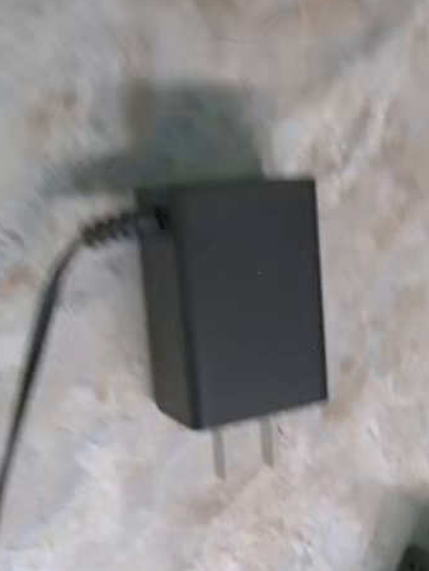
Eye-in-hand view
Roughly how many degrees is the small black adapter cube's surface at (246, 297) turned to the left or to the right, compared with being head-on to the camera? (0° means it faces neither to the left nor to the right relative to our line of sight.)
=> right by 26 degrees
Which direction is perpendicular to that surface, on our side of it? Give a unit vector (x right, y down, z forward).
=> x=0.40, y=0.11, z=-0.91
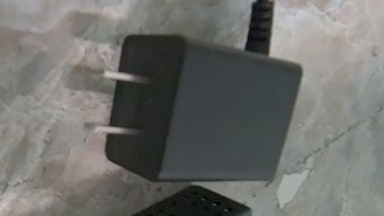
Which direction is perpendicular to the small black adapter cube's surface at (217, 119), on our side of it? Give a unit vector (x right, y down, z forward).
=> x=0.69, y=0.17, z=-0.70
